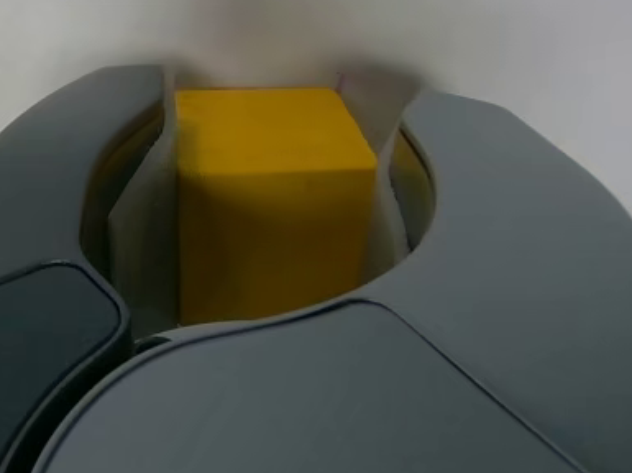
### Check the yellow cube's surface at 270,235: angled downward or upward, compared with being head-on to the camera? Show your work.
Normal (right, down, forward): (0.20, 0.48, -0.85)
Result: Down

